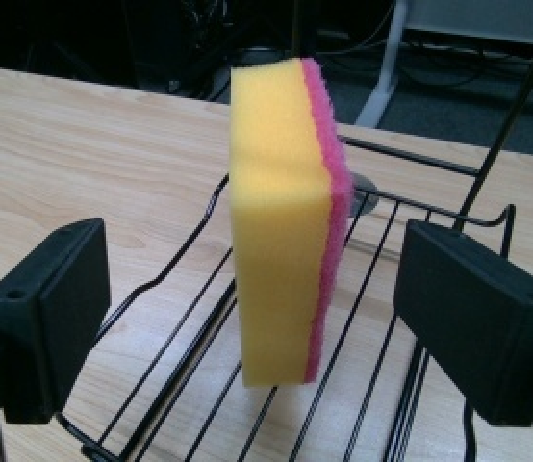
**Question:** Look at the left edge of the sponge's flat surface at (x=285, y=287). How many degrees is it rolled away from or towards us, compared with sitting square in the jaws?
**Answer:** away from us by 4°

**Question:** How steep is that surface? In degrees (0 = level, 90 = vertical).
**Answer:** 88°

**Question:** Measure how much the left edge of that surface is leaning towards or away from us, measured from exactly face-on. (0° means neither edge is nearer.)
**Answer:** towards us by 3°

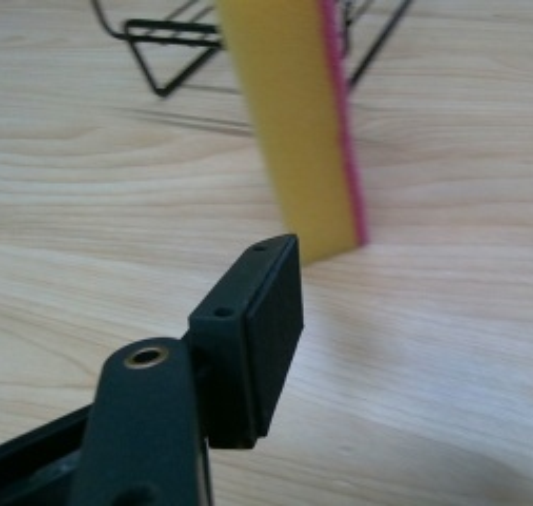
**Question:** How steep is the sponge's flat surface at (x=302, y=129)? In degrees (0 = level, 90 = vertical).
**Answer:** 89°

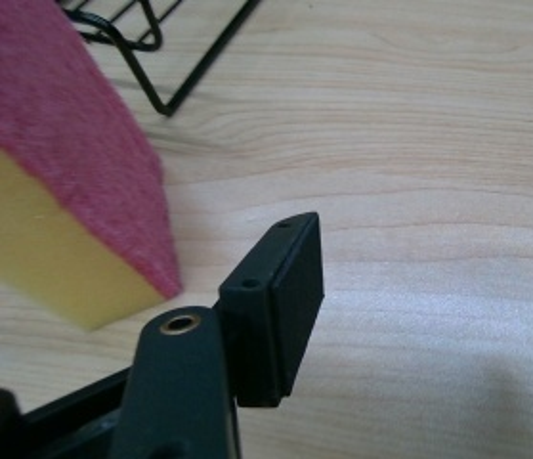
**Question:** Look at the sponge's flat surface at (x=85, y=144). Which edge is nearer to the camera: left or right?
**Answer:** the left edge

